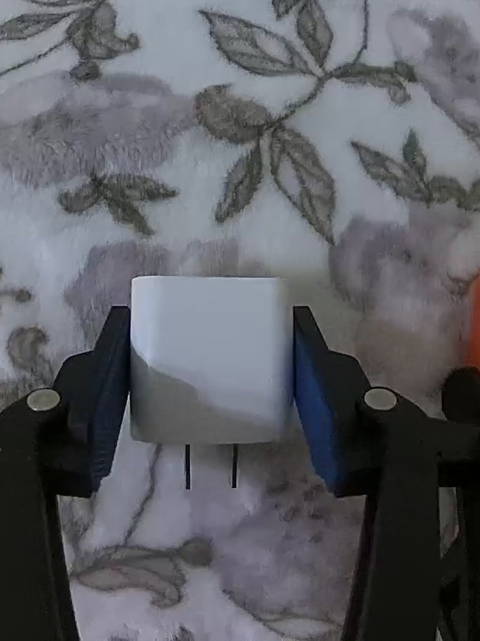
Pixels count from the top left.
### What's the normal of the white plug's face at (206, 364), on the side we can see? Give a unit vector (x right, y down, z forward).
[0.09, -0.01, -1.00]

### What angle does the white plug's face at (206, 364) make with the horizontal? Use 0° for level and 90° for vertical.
5°

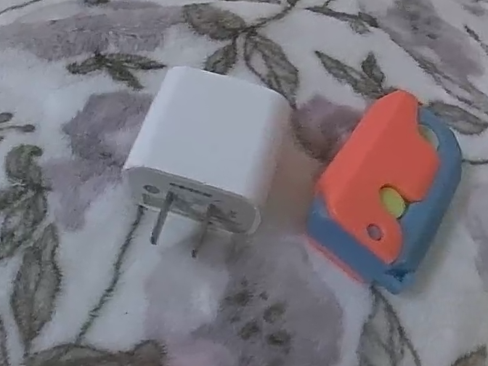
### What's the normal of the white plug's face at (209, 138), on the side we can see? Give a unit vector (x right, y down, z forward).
[0.11, -0.49, -0.86]

